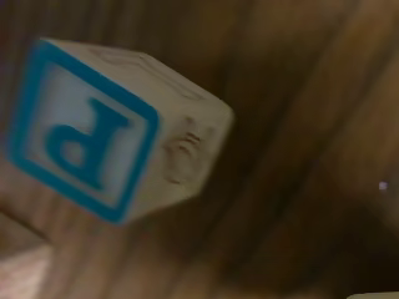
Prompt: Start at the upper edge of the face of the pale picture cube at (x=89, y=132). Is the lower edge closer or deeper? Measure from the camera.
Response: Deeper

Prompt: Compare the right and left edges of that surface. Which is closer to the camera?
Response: Right

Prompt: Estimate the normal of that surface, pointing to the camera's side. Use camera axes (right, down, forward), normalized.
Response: x=-0.51, y=0.13, z=-0.85

